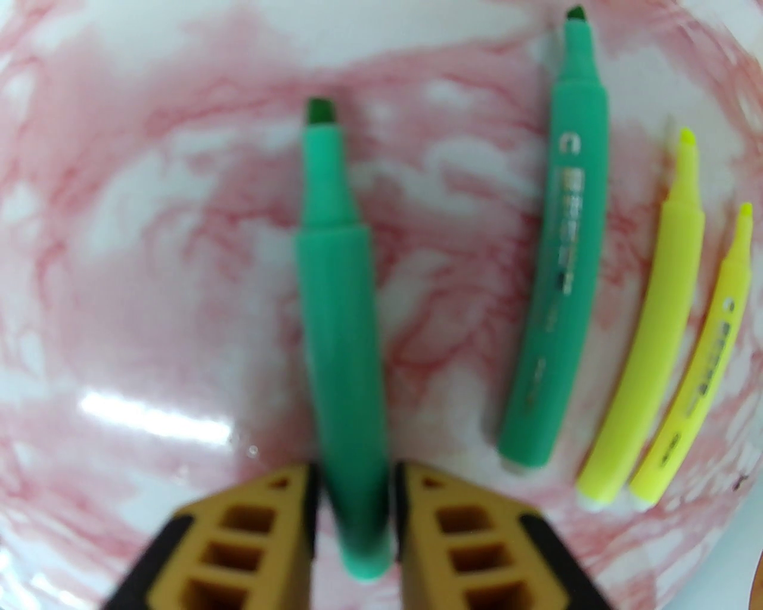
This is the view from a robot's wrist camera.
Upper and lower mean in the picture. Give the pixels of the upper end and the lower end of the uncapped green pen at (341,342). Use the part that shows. (318,97) and (370,580)
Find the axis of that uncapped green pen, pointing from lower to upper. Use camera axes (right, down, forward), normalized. x=-0.08, y=-0.98, z=-0.18
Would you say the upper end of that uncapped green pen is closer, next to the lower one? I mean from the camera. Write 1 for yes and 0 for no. 1
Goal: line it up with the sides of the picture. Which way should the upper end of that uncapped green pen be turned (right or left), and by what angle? Turn it right by 6 degrees
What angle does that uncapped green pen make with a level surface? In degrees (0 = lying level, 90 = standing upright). 4 degrees
